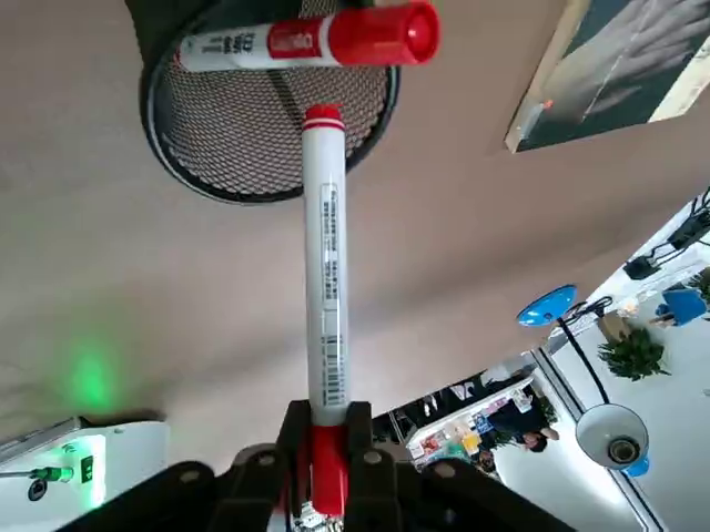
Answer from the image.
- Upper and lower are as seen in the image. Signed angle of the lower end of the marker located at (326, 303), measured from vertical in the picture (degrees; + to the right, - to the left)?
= 2
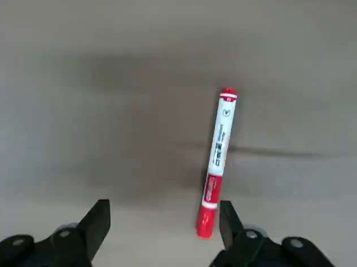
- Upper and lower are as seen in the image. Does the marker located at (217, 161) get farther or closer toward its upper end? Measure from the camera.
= closer
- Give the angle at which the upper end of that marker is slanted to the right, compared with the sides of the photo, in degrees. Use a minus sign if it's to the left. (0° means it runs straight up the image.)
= 10
